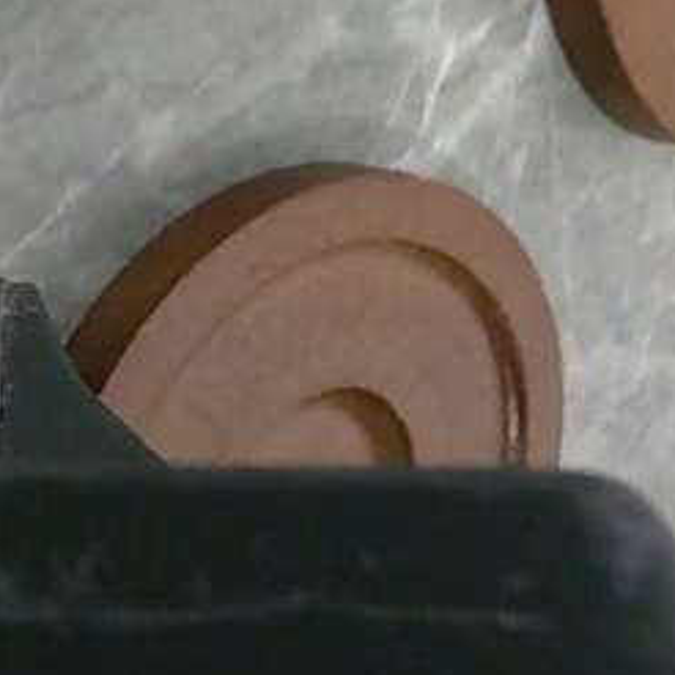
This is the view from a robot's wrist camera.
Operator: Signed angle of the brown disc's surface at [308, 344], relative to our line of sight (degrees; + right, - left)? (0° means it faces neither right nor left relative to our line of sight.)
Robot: 46
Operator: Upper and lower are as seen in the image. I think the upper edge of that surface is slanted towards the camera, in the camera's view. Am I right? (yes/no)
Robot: Yes.
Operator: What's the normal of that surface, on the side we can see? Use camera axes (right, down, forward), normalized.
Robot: x=0.69, y=0.33, z=-0.64
